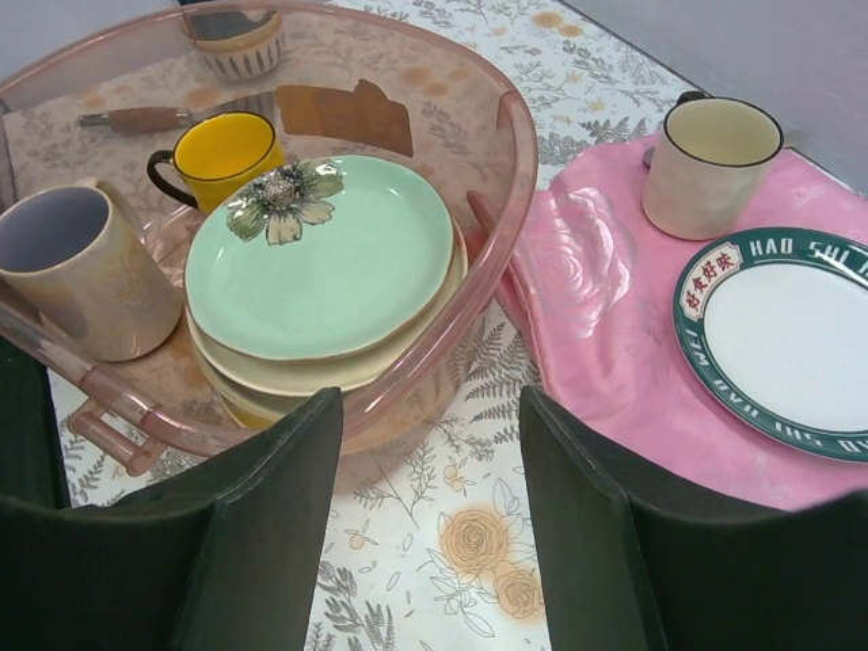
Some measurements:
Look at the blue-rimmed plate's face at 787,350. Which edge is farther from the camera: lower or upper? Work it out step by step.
Normal (right, down, forward): (-0.07, -0.55, -0.83)
Result: The upper edge
